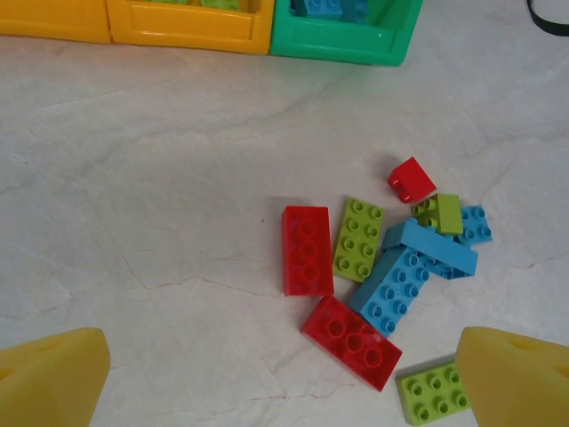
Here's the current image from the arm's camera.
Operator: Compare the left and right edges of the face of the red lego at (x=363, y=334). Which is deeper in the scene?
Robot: Right.
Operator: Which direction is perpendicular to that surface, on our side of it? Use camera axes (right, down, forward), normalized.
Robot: (0.16, -0.25, -0.95)
